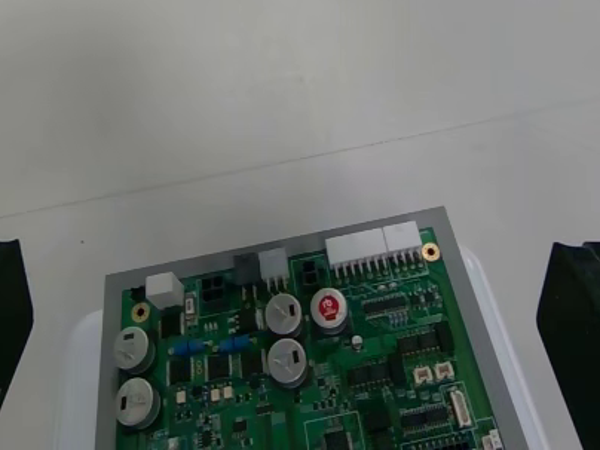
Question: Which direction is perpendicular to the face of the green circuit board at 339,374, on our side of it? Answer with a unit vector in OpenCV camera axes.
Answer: x=-0.11, y=-0.36, z=-0.93

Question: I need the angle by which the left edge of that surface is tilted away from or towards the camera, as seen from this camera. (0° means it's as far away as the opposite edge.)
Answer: away from the camera by 3 deg

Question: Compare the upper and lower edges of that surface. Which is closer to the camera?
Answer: the lower edge

